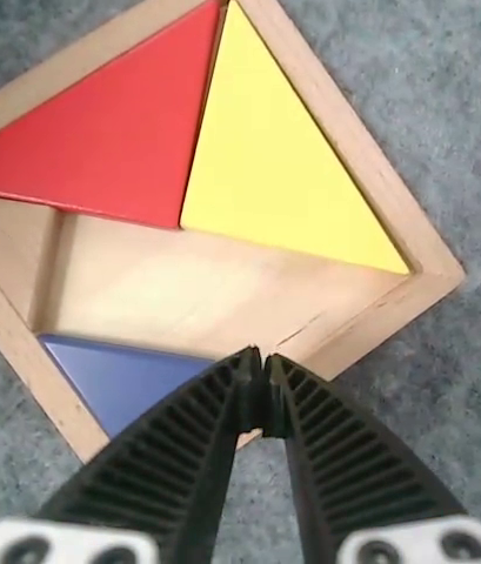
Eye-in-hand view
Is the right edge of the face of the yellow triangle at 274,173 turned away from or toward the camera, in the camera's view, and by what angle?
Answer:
away by 7°
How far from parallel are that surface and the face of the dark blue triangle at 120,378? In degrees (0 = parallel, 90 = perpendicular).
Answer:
3°
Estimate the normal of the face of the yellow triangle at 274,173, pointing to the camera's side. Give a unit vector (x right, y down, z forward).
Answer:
(0.06, -0.04, -1.00)
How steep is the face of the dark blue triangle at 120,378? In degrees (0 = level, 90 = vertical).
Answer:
2°
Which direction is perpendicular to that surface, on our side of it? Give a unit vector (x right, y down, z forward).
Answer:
(0.03, -0.09, -1.00)
